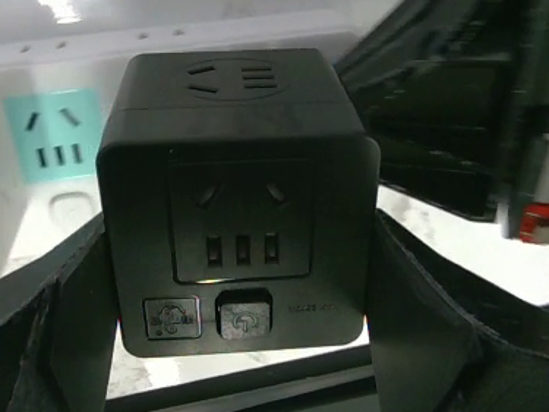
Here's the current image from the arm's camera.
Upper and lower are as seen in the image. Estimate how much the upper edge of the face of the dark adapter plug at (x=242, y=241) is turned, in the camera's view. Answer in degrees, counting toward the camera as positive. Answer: 34
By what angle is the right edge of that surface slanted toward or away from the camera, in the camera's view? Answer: 4° away from the camera
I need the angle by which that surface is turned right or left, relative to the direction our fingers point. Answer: 4° right
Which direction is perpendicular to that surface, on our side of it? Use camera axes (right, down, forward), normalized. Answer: (0.11, 0.51, -0.85)
